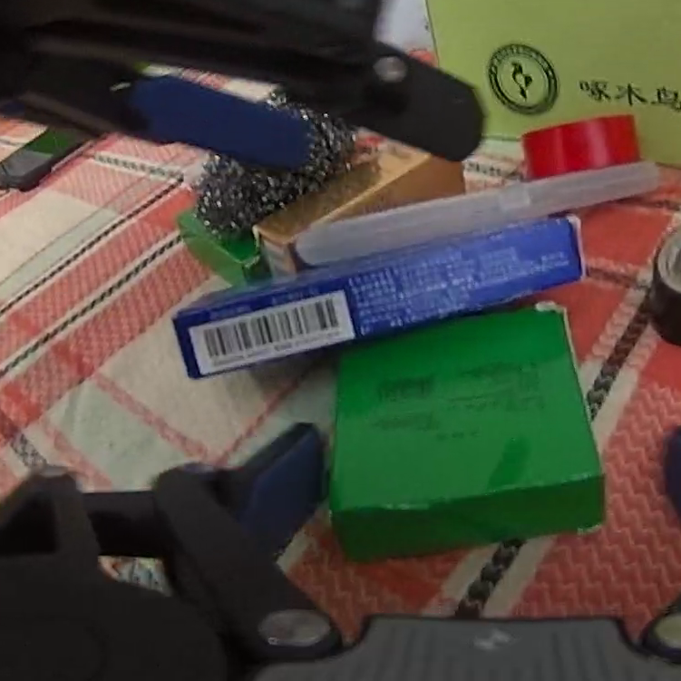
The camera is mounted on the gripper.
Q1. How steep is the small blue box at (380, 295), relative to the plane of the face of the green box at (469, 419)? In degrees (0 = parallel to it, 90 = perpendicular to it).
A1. 4°.

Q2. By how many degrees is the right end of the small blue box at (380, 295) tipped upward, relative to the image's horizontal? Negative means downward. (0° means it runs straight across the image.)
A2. 14

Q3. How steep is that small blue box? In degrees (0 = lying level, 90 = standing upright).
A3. 3°.

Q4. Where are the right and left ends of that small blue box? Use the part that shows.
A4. (582, 244) and (179, 346)

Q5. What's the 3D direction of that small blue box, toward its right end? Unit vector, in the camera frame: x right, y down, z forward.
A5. (0.97, -0.25, 0.02)

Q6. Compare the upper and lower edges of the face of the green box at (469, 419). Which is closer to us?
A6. Lower.

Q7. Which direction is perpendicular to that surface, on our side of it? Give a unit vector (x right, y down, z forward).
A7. (-0.25, -0.75, -0.61)

